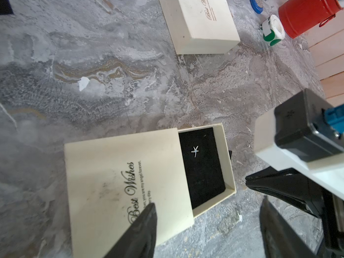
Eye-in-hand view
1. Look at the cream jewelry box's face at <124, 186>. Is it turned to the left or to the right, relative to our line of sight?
right
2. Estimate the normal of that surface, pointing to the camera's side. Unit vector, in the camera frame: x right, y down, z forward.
[0.41, -0.18, -0.89]
